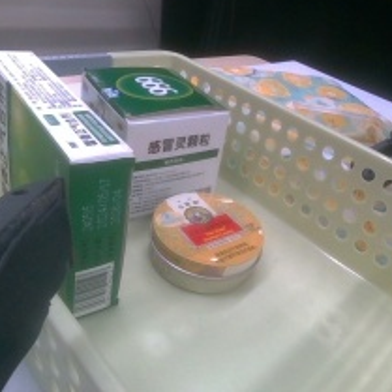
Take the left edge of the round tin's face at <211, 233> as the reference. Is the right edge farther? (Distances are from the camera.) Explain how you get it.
Normal (right, down, forward): x=0.16, y=-0.77, z=-0.61
Result: Yes.

